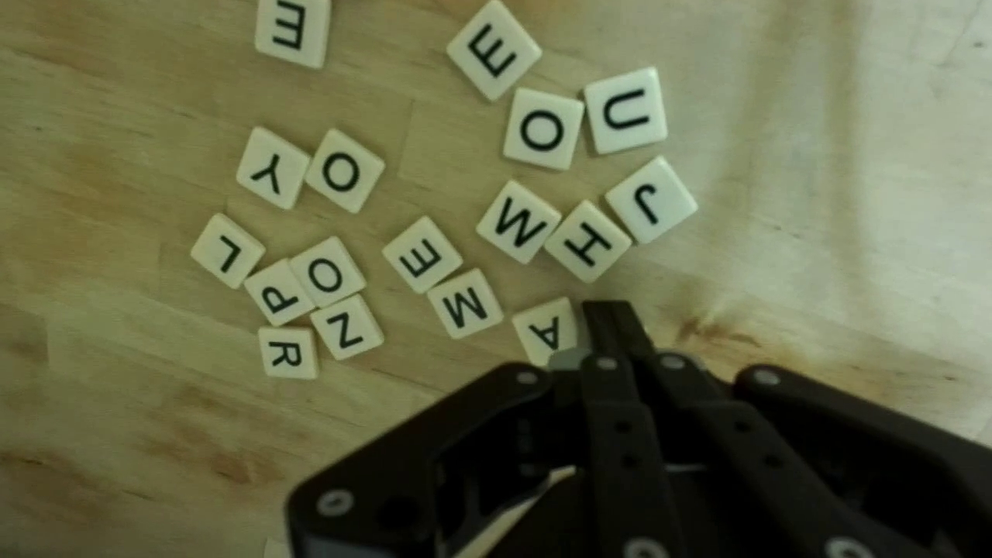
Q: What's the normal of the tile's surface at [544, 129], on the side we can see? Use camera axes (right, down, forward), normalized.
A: (-0.15, 0.37, -0.92)
